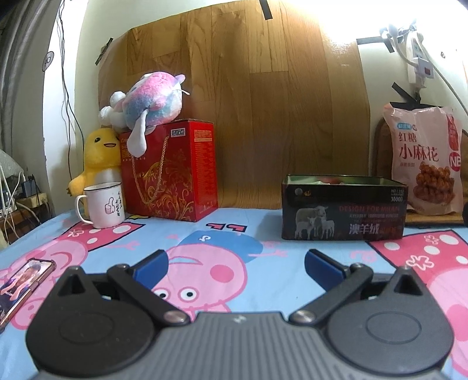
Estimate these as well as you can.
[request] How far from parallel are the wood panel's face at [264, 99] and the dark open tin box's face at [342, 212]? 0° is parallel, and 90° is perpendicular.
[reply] 3 degrees
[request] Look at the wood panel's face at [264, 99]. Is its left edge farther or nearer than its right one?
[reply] farther
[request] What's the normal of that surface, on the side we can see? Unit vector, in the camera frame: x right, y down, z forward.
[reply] (-0.28, 0.22, -0.93)
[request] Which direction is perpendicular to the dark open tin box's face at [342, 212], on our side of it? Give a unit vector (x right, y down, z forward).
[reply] (-0.27, 0.17, -0.95)
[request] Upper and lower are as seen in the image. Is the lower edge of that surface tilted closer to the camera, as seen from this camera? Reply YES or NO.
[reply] NO
